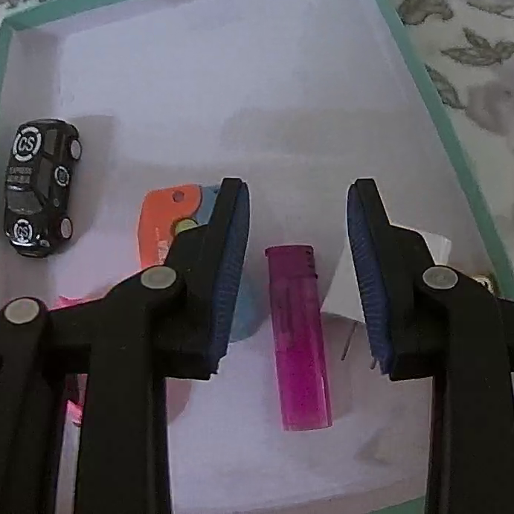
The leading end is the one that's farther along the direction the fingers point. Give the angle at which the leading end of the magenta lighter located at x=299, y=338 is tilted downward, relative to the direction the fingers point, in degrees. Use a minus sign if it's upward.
-43
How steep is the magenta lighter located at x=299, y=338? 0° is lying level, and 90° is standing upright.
4 degrees
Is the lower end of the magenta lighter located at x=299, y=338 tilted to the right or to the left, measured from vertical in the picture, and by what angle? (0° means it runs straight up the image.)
Right by 6 degrees
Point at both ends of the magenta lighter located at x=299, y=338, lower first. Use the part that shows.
x=309, y=431 and x=289, y=244
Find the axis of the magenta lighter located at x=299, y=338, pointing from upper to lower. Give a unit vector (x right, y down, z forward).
x=0.07, y=0.98, z=-0.16
